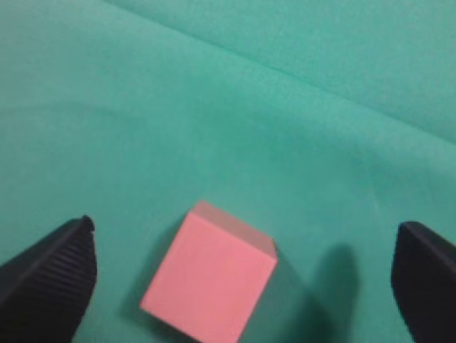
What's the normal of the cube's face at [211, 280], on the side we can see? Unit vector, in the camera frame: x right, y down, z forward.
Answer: x=-0.03, y=-0.04, z=-1.00
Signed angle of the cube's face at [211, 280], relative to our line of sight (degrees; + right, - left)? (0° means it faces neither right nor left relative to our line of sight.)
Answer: -4
